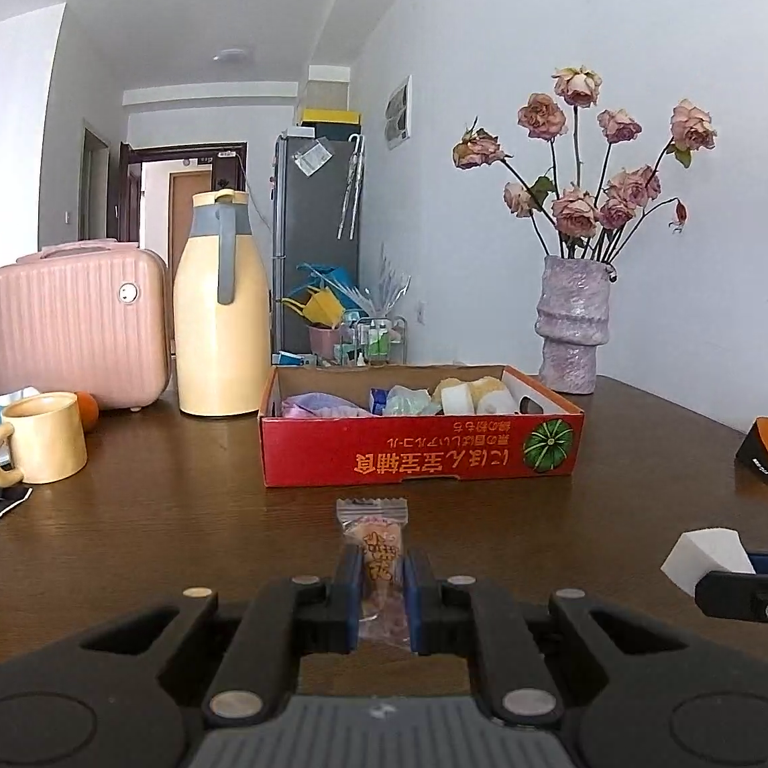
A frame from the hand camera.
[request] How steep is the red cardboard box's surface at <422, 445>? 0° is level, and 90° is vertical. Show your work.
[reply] Normal (right, down, forward): x=0.15, y=0.31, z=-0.94
Up: x=0.03, y=-0.97, z=-0.26
Result: 87 deg
